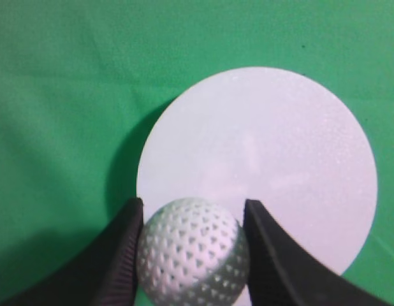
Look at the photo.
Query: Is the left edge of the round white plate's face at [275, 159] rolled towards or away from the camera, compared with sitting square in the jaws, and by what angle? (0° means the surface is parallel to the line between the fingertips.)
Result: 3 degrees away from the camera
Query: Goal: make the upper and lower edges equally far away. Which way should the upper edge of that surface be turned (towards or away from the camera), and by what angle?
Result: turn it 2 degrees away from the camera
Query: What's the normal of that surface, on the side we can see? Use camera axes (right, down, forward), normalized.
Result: x=-0.04, y=0.02, z=-1.00
